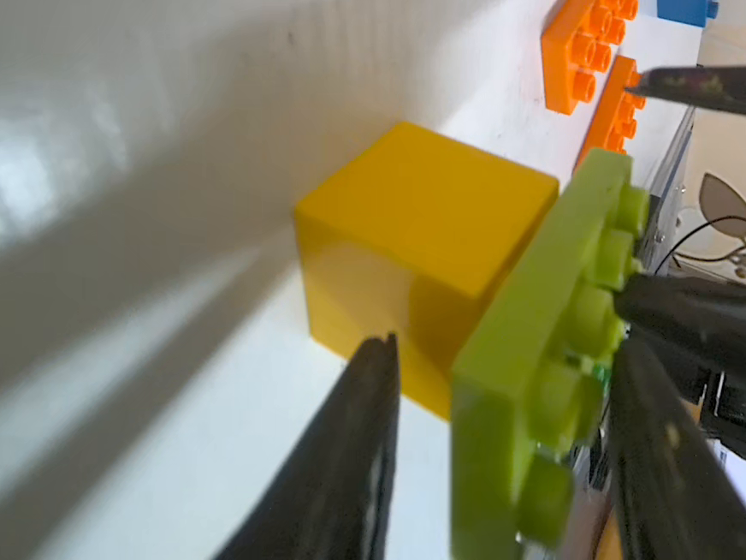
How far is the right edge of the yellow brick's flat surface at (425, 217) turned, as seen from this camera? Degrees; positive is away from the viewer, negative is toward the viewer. -7
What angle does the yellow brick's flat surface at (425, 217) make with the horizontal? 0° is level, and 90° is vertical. 88 degrees.
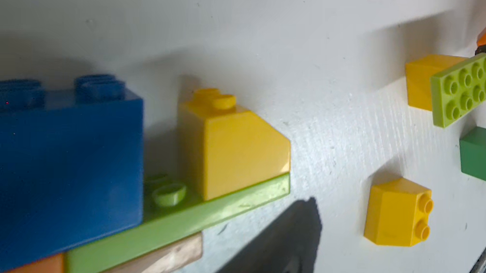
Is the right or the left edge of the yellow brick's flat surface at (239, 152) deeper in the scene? Right.
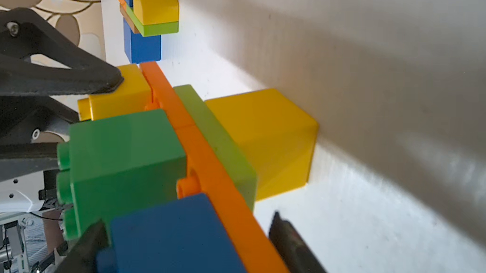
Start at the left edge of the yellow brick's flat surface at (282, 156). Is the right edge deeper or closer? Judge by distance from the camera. Deeper.
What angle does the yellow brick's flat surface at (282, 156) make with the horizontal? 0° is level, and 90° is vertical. 75 degrees.
